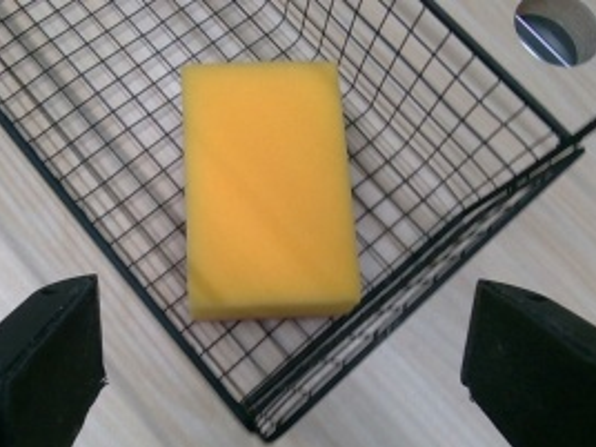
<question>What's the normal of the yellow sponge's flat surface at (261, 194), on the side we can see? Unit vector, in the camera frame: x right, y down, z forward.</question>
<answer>x=0.17, y=-0.32, z=-0.93</answer>
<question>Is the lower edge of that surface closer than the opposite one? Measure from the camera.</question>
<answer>Yep</answer>
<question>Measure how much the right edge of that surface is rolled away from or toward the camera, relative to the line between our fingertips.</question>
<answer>2 degrees away</answer>
